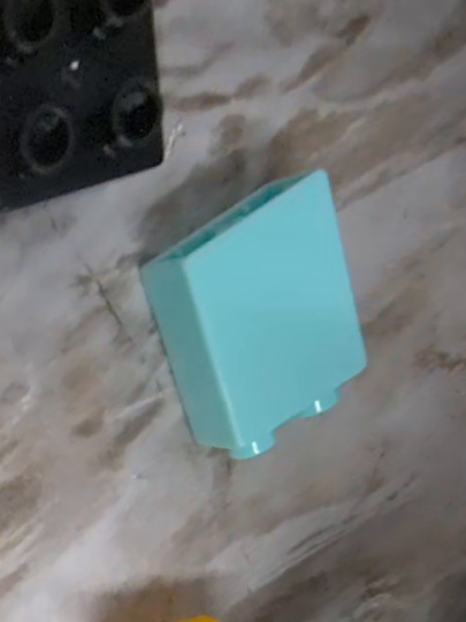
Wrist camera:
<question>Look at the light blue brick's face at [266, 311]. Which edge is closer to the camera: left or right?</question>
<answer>left</answer>
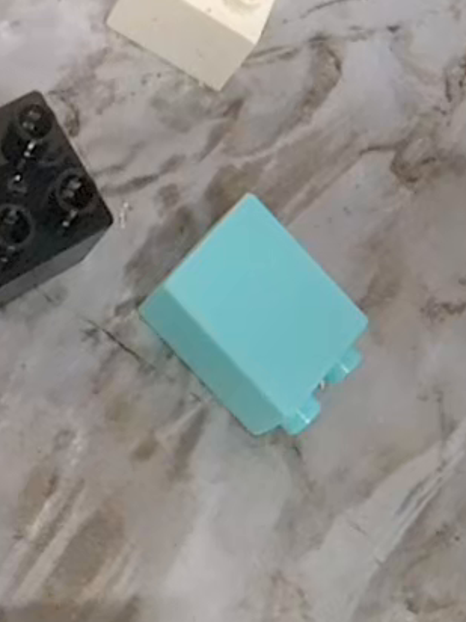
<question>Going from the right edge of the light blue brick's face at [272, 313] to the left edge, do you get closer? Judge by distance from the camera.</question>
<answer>yes</answer>
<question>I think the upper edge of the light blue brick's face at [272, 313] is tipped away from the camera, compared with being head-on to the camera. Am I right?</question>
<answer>yes</answer>
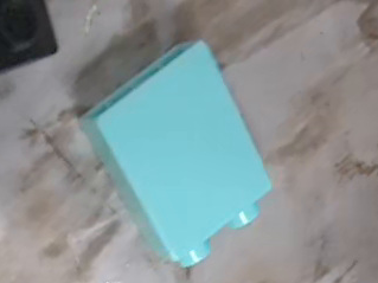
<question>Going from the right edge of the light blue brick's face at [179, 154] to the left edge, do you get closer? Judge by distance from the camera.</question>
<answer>yes</answer>
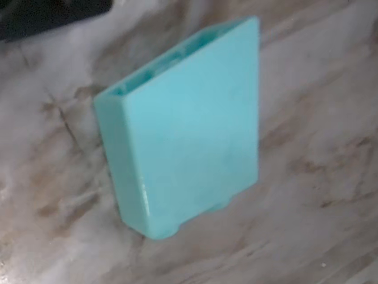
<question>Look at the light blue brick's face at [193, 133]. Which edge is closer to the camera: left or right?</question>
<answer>left</answer>
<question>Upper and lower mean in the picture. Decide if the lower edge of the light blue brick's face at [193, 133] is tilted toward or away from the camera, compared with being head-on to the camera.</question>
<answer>away</answer>
